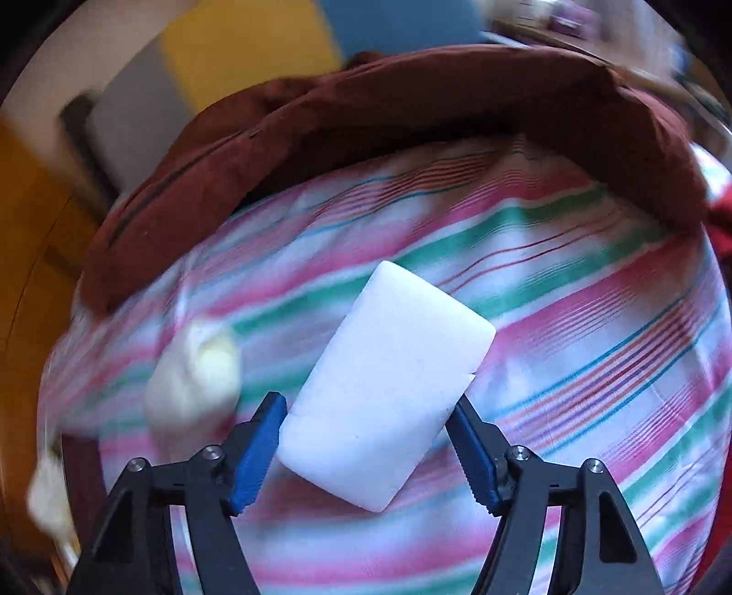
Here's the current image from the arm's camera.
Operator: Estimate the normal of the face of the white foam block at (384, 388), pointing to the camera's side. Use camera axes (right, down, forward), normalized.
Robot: x=-0.01, y=-0.16, z=-0.99
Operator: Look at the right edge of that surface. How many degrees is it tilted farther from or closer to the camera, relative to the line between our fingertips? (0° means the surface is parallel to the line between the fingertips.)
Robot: 1° closer.
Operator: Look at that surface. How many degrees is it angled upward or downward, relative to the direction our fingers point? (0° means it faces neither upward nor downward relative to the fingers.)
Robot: 19° up.
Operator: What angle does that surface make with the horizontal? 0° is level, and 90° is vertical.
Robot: 22°.
